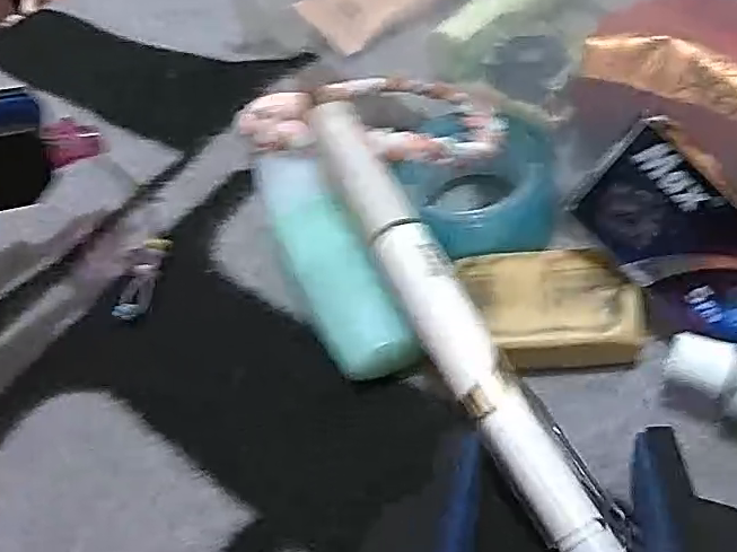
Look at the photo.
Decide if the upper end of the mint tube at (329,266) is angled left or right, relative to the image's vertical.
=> left
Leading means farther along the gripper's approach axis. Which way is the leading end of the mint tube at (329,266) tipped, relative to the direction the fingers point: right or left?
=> left
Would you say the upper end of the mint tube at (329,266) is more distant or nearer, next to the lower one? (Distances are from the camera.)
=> more distant
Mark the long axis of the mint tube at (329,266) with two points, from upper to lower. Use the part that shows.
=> (275,150) and (388,381)
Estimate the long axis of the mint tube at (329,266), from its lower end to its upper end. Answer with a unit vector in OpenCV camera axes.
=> x=-0.40, y=-0.73, z=0.55
